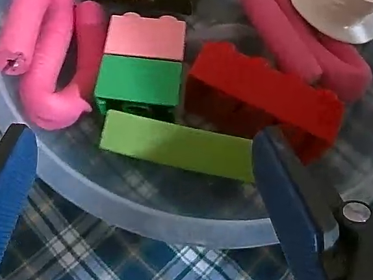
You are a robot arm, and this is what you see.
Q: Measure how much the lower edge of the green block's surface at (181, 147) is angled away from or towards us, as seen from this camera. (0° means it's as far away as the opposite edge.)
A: towards us by 3 deg
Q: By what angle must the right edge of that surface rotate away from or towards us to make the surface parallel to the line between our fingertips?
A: turn it away from us by 6 deg
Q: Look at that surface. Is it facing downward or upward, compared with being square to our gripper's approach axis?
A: upward
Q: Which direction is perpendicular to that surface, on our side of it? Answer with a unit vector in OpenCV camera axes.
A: x=0.02, y=-0.08, z=-1.00
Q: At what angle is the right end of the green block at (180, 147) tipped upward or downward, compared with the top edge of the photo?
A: downward by 14 deg
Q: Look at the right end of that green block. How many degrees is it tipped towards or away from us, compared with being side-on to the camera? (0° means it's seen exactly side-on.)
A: towards us by 1 deg
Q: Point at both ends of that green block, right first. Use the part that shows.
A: (257, 164) and (104, 127)
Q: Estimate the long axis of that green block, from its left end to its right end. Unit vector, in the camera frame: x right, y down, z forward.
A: x=0.97, y=0.24, z=-0.01
